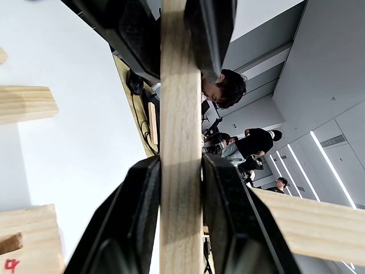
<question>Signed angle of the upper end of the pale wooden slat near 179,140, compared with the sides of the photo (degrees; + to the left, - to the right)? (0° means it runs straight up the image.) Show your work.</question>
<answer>Ends: upper 176,0; lower 183,273
Result: 2</answer>
